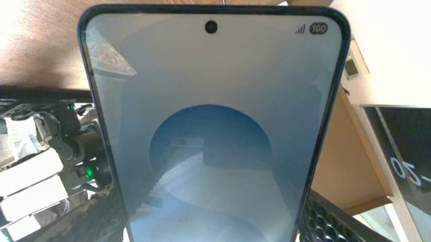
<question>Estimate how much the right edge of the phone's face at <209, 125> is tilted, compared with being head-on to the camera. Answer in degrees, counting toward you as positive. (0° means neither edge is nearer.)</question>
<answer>4</answer>
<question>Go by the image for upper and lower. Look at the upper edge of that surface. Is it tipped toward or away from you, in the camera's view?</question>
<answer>Toward me.</answer>
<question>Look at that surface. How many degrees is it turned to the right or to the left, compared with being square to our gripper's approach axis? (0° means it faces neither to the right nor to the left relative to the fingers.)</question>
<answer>2 degrees to the left.</answer>
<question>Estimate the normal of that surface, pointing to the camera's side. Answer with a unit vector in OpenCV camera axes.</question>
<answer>x=-0.03, y=0.43, z=-0.90</answer>
